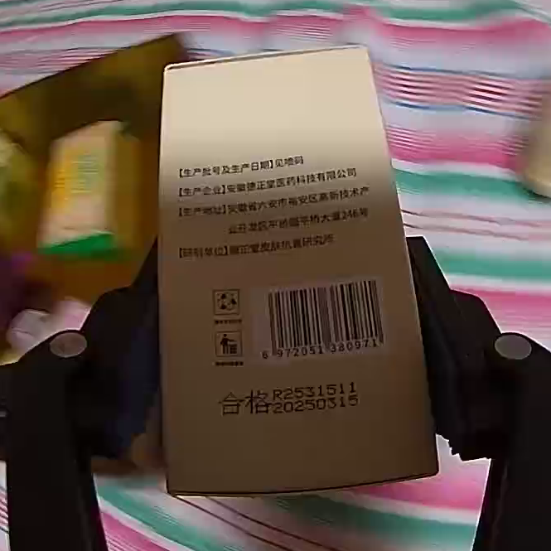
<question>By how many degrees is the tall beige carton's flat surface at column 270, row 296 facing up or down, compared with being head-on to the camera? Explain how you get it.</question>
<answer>Normal (right, down, forward): (-0.10, -0.24, -0.96)
Result: 12 degrees up</answer>
